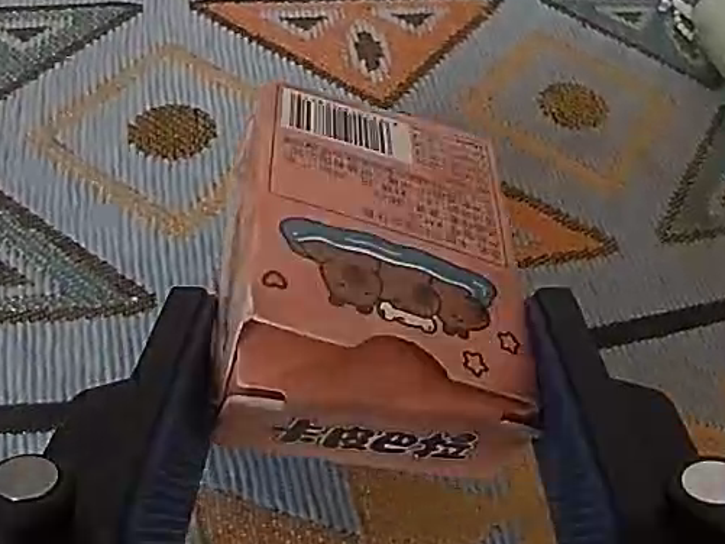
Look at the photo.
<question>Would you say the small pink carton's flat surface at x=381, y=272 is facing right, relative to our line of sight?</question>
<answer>yep</answer>
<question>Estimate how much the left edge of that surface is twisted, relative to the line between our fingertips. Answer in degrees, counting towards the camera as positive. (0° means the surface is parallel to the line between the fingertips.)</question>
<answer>16</answer>
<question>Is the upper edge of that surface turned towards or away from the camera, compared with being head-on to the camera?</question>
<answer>away from the camera</answer>
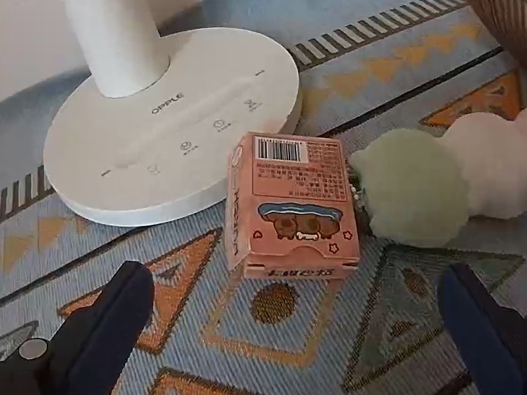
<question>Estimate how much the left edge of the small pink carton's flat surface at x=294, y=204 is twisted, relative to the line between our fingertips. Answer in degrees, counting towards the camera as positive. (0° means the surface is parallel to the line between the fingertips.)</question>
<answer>11</answer>
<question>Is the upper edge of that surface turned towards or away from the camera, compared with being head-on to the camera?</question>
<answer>away from the camera</answer>
